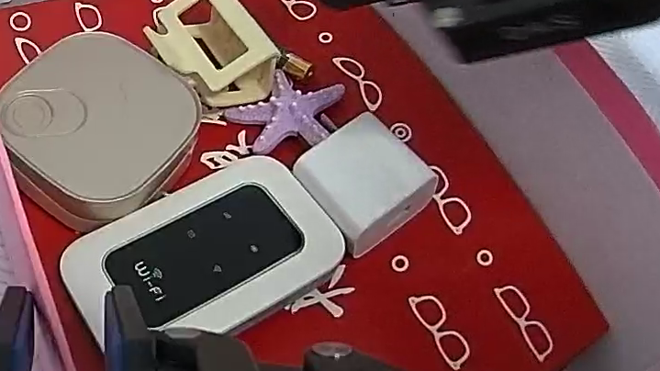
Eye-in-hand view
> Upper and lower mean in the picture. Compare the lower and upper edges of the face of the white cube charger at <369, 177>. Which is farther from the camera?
Upper.
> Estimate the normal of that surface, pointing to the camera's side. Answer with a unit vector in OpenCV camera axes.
x=0.03, y=-0.53, z=-0.85
